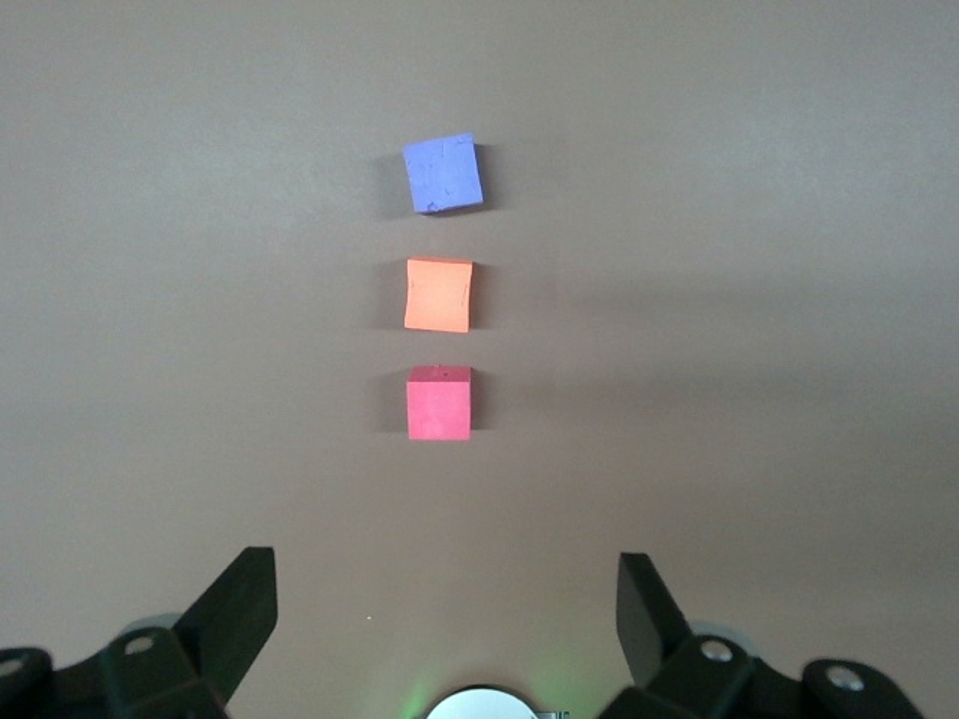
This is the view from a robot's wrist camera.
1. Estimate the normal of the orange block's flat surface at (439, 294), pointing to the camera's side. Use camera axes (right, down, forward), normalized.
x=0.00, y=0.22, z=-0.98
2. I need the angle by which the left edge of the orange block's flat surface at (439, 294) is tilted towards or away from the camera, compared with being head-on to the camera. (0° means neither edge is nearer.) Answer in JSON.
{"direction": "away", "degrees": 4}
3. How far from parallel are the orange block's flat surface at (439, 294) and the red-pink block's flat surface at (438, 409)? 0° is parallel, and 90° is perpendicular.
1°
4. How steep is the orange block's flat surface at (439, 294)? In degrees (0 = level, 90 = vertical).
0°
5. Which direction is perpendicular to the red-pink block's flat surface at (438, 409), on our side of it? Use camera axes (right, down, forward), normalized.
x=0.00, y=0.21, z=-0.98
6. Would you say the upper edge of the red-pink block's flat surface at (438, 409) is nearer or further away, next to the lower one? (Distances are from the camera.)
nearer
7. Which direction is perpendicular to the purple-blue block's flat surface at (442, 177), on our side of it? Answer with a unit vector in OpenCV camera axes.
x=0.03, y=0.23, z=-0.97
